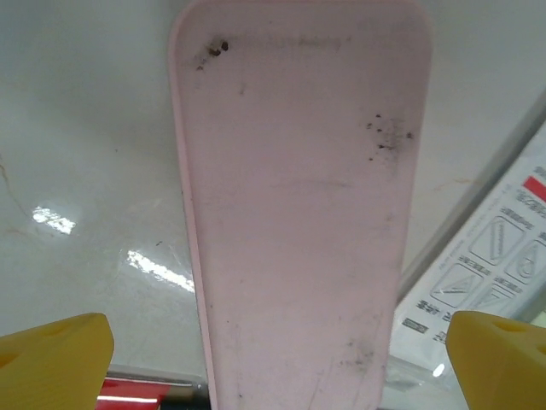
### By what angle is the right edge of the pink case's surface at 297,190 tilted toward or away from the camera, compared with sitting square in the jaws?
Away from the camera by 10°

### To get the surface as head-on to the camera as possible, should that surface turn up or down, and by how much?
Turn it up by 20°

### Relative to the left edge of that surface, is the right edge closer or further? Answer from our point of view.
Further

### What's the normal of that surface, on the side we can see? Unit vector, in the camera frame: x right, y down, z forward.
x=0.16, y=0.37, z=-0.91

